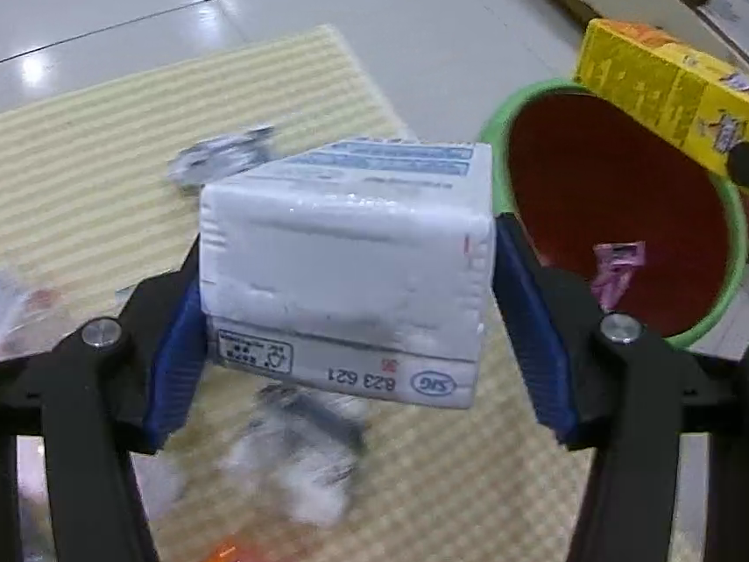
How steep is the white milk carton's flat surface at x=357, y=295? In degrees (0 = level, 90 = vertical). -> 50 degrees
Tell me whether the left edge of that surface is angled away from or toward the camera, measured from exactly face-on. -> away
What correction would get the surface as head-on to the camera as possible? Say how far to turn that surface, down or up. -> turn it 22 degrees up
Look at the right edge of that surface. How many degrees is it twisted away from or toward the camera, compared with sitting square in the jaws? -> 13 degrees toward
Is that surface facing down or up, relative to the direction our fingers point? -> up
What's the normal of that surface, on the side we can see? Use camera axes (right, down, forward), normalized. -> (-0.19, 0.34, -0.92)
